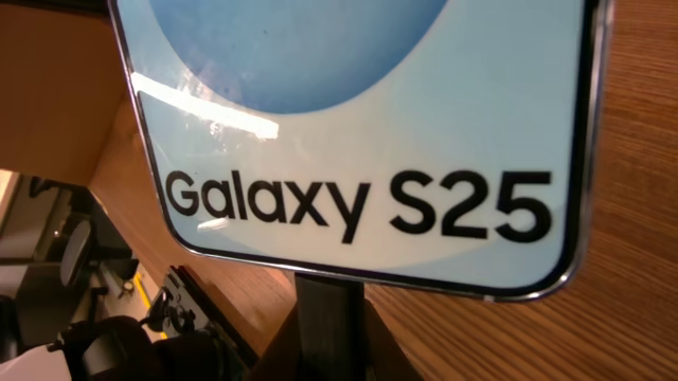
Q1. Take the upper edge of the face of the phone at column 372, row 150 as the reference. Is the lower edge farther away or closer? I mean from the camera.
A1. Farther away

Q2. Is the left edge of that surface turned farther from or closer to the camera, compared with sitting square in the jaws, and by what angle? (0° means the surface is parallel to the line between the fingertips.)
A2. 22 degrees farther

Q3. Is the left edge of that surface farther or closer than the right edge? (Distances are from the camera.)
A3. Farther

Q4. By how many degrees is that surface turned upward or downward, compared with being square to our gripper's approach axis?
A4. 8 degrees up

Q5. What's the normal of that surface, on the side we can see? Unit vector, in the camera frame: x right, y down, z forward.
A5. (-0.38, 0.27, -0.89)

